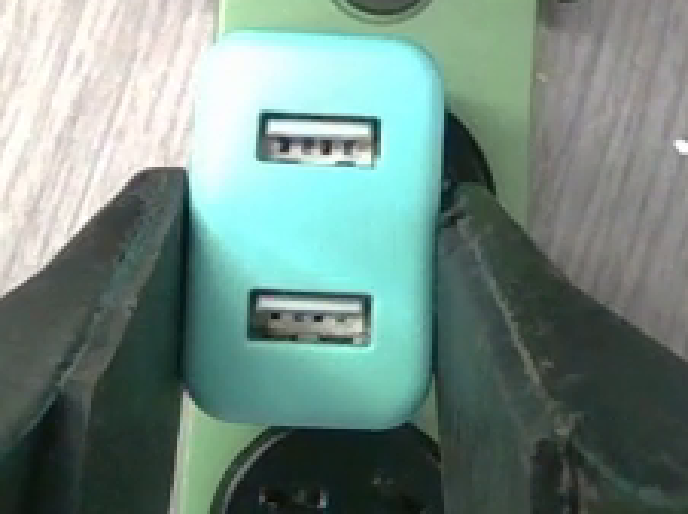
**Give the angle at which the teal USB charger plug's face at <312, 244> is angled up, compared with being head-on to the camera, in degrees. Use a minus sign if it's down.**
-4

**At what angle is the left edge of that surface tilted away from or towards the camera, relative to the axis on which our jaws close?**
Towards by 1 deg

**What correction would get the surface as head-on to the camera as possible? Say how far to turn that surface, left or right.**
0 deg

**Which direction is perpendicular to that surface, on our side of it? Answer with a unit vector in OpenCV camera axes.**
(0.02, 0.07, -1.00)

